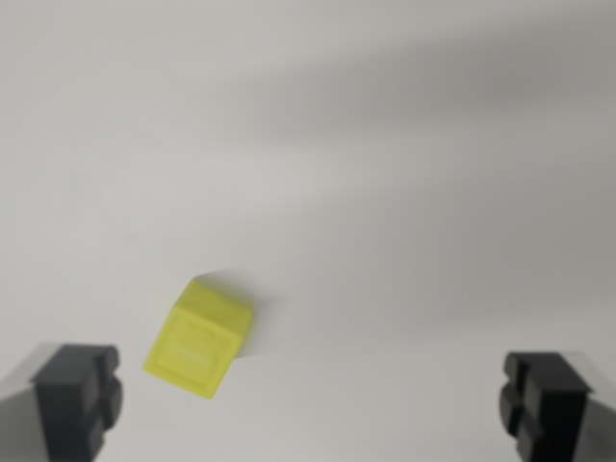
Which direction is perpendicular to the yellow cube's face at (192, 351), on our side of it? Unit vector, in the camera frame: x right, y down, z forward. [0.04, 0.06, -1.00]
